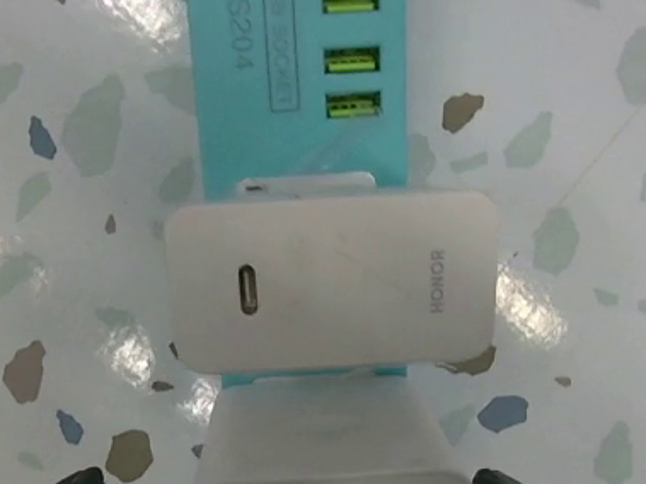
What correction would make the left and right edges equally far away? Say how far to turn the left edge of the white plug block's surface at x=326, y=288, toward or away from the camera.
turn it away from the camera by 3°
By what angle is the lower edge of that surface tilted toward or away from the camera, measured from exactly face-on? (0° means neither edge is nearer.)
away from the camera by 10°
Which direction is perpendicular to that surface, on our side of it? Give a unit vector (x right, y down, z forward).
x=0.05, y=0.10, z=-0.99
